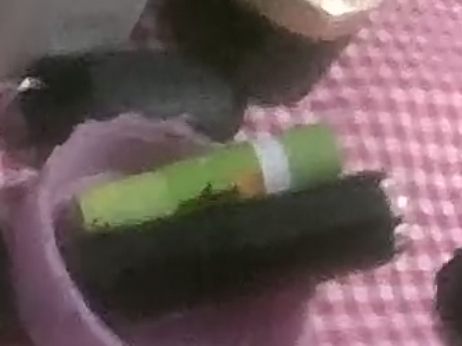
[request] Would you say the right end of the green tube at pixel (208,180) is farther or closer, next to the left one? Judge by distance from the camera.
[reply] farther
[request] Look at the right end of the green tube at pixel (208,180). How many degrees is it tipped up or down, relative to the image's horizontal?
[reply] up by 15°
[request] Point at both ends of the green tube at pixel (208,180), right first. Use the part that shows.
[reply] (339,145) and (75,214)
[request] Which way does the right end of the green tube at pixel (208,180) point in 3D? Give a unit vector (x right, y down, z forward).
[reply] x=0.92, y=-0.23, z=0.32
